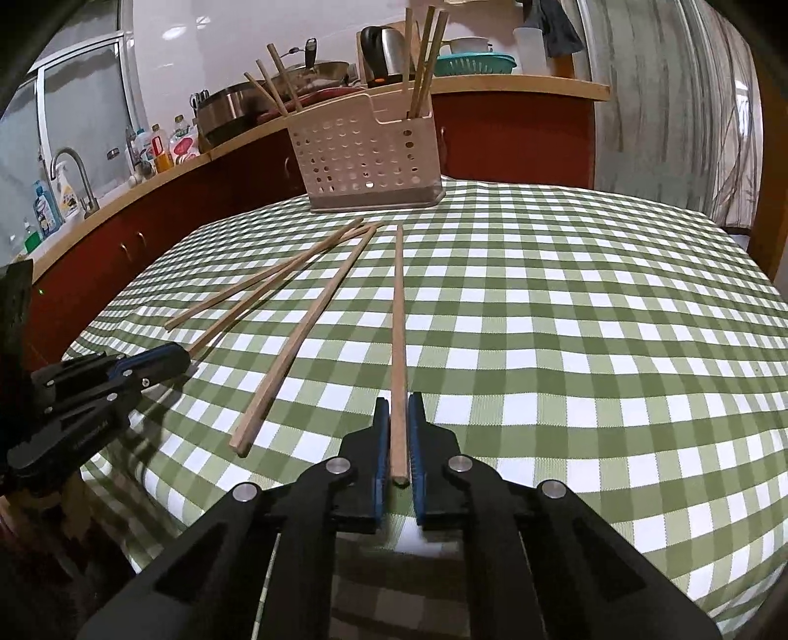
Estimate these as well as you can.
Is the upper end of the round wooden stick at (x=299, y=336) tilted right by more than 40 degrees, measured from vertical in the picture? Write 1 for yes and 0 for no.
0

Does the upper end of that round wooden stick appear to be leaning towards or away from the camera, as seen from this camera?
Away.

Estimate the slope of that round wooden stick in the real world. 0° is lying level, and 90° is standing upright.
1 degree.

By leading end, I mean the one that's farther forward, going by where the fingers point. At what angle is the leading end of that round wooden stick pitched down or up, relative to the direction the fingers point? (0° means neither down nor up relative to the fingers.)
Up by 28 degrees.

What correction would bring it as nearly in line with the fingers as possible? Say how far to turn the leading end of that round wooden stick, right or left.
Turn it left by 14 degrees.

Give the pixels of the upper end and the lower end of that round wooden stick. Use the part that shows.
(x=375, y=225) and (x=233, y=452)

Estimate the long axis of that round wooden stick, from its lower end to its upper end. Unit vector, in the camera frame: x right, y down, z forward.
[0.22, -0.63, 0.74]

